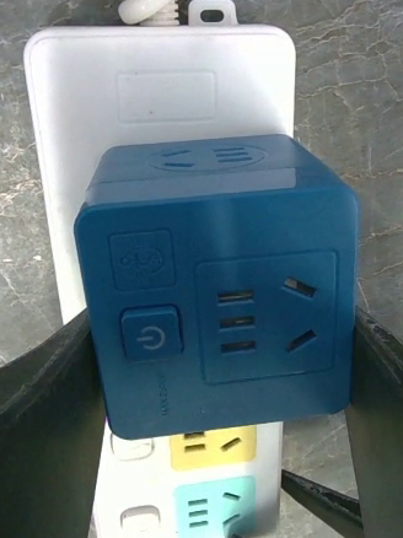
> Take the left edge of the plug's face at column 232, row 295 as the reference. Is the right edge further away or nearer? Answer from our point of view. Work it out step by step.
Normal (right, down, forward): x=0.07, y=0.40, z=-0.91
Result: further away
